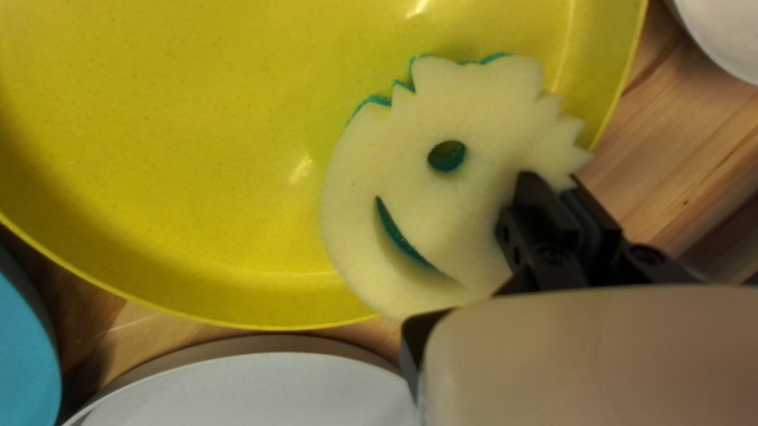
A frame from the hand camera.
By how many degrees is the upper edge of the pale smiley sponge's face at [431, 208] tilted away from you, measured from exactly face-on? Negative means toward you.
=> -20
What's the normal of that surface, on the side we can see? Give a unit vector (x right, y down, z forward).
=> x=0.00, y=0.35, z=-0.94
